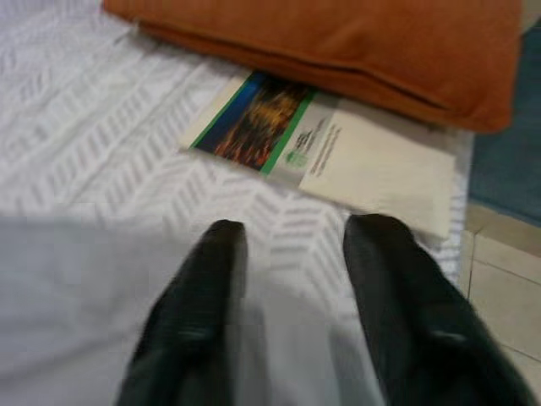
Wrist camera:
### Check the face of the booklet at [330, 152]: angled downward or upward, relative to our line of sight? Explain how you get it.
Normal (right, down, forward): [0.05, -0.57, -0.82]
Result: up

